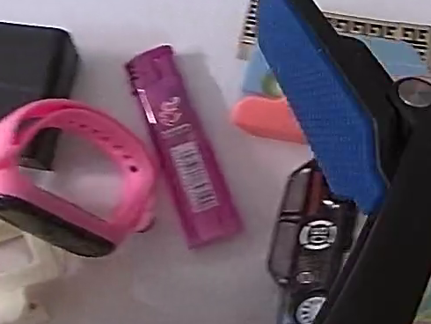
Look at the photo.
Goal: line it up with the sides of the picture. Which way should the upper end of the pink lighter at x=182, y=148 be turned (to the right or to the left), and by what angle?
turn it 22° right
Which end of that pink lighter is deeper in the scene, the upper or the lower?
upper
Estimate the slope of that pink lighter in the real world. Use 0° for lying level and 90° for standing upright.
0°
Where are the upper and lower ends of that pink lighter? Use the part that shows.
x=143, y=52 and x=221, y=242
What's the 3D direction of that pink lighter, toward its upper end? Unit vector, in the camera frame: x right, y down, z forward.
x=-0.39, y=-0.90, z=0.16
